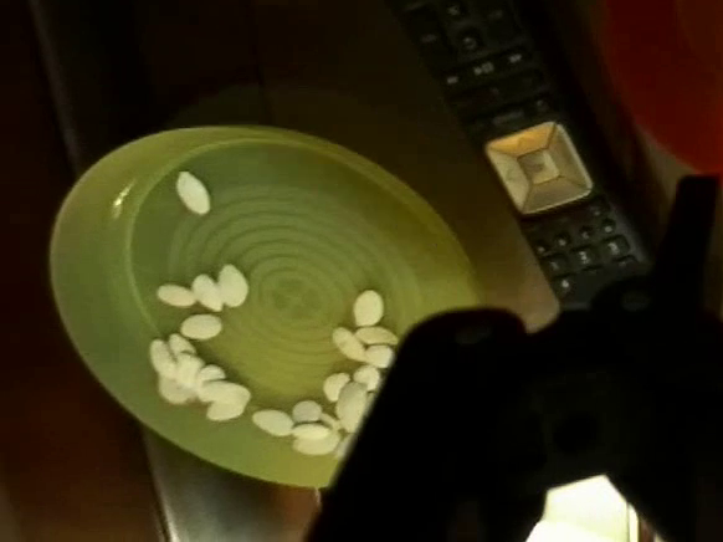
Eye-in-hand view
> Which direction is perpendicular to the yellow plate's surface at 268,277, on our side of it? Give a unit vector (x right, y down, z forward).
x=-0.41, y=0.54, z=-0.74
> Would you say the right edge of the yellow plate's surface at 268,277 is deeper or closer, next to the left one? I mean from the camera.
Closer.
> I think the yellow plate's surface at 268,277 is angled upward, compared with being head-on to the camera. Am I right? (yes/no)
No.
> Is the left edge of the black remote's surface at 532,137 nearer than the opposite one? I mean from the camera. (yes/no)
No.
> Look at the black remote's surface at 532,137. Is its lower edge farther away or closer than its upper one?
Farther away.
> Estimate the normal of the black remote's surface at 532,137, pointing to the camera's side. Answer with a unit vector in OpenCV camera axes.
x=-0.39, y=0.54, z=-0.75
